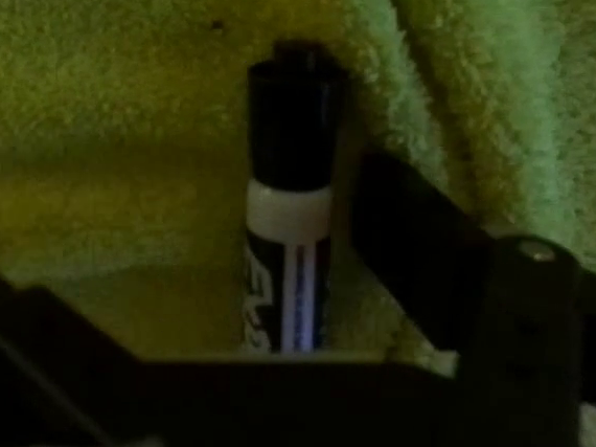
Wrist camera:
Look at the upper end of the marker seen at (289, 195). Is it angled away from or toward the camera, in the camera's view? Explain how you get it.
Ends: upper (299, 41); lower (278, 355)
Axis, lower to upper (right, down, forward): (0.09, -0.91, -0.41)
Result: toward
